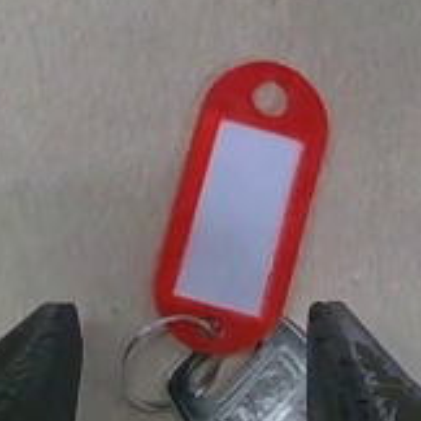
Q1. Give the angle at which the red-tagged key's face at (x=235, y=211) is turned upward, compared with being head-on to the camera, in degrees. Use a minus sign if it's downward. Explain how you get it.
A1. Normal (right, down, forward): [0.20, -0.03, -0.98]
Result: 2

